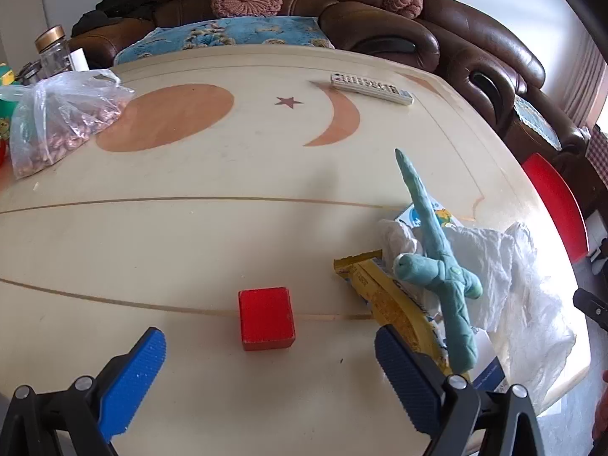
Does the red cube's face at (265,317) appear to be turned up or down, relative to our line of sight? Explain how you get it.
Normal (right, down, forward): (0.13, -0.57, -0.81)
Result: Up.
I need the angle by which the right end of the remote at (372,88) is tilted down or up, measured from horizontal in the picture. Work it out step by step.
Ends: right (413,101); left (330,79)
Result: 14° down.
